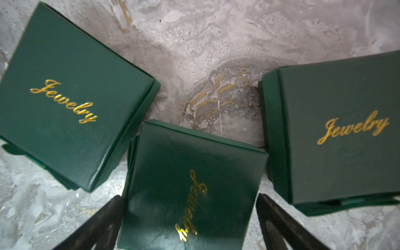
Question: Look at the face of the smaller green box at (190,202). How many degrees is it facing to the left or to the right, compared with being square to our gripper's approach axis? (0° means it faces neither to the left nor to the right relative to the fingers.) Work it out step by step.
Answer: Normal (right, down, forward): (0.04, 0.09, -1.00)
Fingers: (-0.04, -0.46, 0.89)
Result: 0°

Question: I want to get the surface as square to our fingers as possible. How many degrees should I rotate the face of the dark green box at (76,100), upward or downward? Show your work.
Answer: Normal (right, down, forward): (0.06, 0.07, -1.00)
Fingers: (-0.04, -0.46, 0.89)
Result: turn it 23° down

